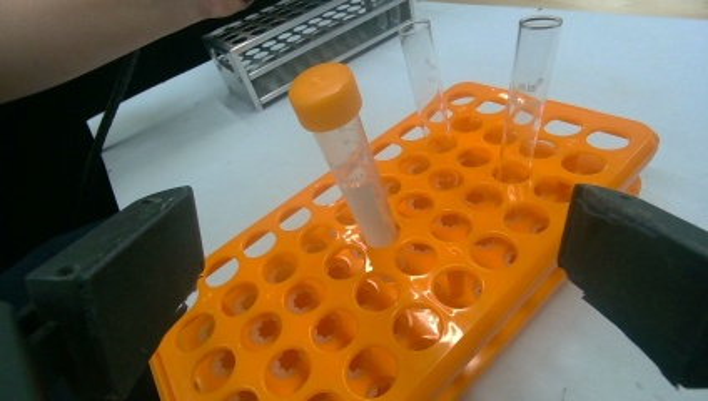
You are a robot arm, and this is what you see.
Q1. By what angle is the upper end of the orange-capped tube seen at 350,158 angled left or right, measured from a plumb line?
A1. 3 degrees left

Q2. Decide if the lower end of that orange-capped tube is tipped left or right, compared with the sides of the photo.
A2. Right

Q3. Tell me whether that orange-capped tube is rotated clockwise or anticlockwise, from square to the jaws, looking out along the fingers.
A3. Anticlockwise

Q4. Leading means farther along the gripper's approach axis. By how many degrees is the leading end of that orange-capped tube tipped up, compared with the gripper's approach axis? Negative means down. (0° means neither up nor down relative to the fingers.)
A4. -56

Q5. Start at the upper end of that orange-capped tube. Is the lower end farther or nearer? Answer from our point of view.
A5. Farther

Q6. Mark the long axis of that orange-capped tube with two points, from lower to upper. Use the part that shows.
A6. 385,246 and 313,66

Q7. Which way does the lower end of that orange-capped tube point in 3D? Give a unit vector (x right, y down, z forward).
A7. x=0.26, y=0.59, z=0.76

